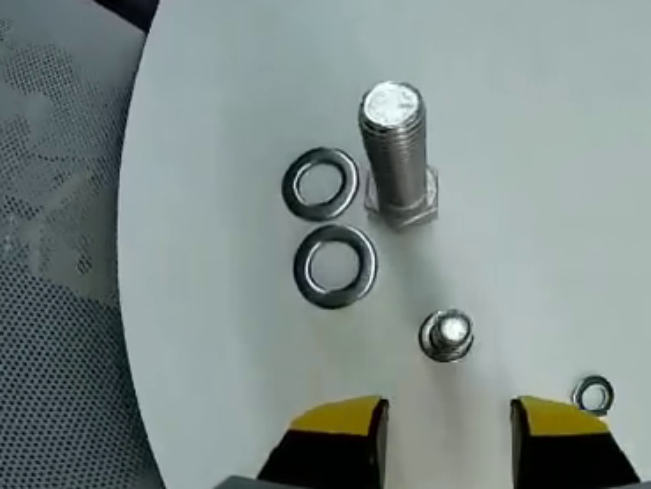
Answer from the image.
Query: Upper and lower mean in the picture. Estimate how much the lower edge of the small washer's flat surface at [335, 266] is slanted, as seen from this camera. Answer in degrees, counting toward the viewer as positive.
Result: 14
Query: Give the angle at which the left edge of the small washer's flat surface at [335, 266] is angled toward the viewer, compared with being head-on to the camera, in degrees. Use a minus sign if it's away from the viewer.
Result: -14
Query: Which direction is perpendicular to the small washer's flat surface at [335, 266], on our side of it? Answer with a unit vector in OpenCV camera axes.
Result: [-0.26, -0.29, -0.92]
